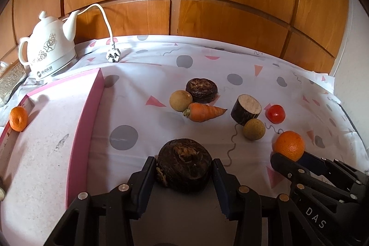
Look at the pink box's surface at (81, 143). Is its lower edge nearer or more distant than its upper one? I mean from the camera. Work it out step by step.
Normal (right, down, forward): x=0.95, y=-0.12, z=0.27
Result: nearer
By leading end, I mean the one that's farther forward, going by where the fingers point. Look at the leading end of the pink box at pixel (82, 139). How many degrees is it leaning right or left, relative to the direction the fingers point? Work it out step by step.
Ends: upper (105, 70); lower (76, 210)
Axis, lower to upper (right, down, forward): x=-0.27, y=-0.71, z=0.65
Fingers: x=-0.02, y=-0.26, z=0.97
Result: 18° left
